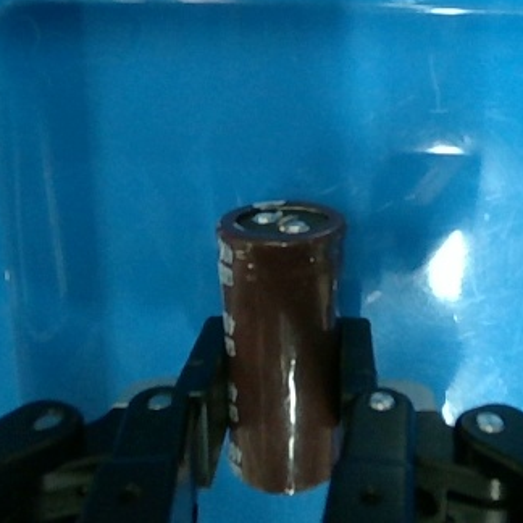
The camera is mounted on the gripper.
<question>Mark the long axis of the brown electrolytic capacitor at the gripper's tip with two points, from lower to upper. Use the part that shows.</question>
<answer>(x=286, y=493) and (x=274, y=202)</answer>
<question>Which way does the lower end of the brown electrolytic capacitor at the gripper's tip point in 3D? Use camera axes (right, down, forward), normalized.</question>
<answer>[0.05, 0.95, 0.31]</answer>
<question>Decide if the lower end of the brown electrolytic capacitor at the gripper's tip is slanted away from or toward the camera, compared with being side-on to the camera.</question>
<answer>Away from the camera.</answer>
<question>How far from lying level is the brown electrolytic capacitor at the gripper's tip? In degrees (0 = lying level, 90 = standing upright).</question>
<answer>5 degrees.</answer>
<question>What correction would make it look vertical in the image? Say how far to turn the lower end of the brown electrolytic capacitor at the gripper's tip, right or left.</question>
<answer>Turn it left by 2 degrees.</answer>
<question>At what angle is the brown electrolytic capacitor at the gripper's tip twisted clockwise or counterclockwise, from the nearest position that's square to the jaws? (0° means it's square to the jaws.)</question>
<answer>Counterclockwise by 1 degree.</answer>
